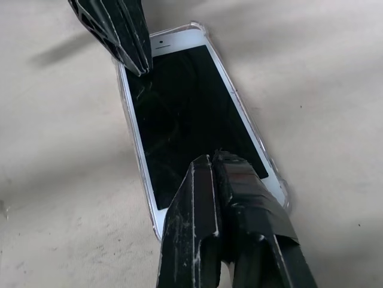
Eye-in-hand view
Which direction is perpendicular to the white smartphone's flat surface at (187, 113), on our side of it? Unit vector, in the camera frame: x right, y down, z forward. [-0.02, -0.38, -0.92]
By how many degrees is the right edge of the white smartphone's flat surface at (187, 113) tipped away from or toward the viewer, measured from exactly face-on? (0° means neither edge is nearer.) 2° toward
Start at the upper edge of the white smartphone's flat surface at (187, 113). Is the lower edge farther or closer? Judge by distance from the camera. Closer
